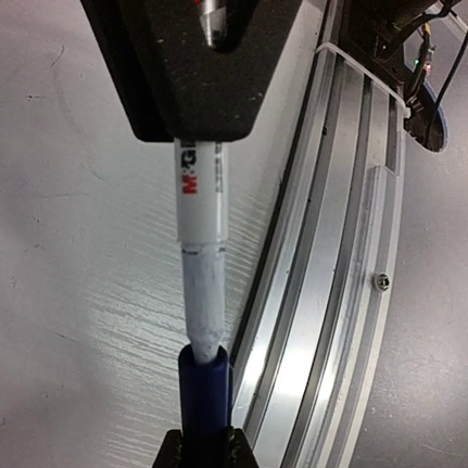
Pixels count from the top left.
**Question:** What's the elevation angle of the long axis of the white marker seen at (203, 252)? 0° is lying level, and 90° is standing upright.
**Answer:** 25°.

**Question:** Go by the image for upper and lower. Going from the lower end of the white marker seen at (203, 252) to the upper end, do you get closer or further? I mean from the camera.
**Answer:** Closer.

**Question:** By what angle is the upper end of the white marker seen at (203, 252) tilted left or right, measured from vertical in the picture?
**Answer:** 2° left.

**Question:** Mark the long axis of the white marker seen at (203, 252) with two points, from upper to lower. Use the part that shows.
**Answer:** (199, 139) and (207, 364)

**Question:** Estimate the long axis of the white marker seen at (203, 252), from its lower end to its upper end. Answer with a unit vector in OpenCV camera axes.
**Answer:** (-0.01, -0.97, -0.23)

